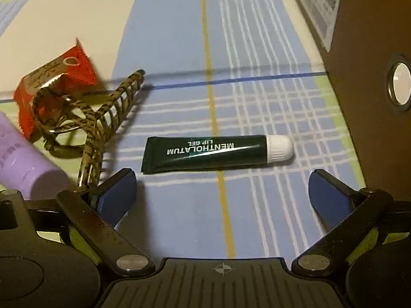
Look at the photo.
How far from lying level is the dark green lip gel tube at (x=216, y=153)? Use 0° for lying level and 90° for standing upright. 8°
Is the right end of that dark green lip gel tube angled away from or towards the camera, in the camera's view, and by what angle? 8° towards the camera
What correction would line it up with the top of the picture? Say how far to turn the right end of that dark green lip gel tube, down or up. turn it 3° down
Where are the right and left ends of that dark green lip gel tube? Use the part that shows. (x=293, y=147) and (x=140, y=156)
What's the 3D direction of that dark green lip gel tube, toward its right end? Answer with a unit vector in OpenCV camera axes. [0.98, -0.06, -0.17]
